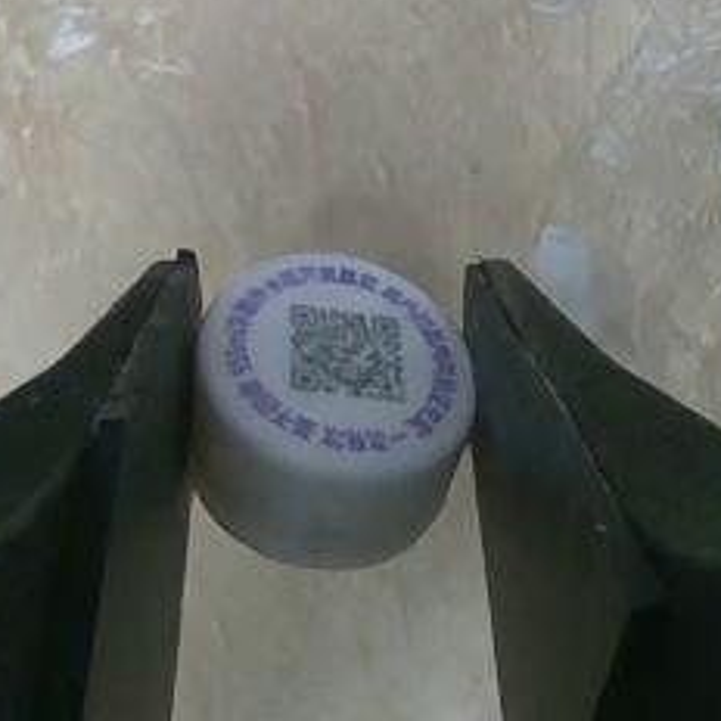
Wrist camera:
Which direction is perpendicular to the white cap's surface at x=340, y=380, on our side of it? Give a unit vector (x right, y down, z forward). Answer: [0.18, -0.60, -0.78]
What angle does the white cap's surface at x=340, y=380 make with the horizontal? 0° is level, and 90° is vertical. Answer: 55°.
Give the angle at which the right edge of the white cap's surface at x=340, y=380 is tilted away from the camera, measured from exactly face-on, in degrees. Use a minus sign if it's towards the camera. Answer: 12
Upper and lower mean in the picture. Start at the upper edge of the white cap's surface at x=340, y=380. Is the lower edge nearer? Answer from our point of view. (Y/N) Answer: Y
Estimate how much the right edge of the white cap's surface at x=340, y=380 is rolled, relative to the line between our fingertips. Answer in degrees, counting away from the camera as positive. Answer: 10
